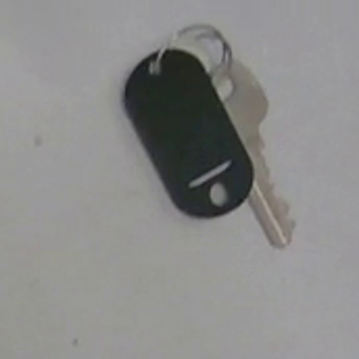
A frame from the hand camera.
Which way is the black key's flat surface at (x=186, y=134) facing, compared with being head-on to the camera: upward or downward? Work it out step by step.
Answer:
Normal (right, down, forward): x=0.48, y=-0.21, z=-0.85
Result: up
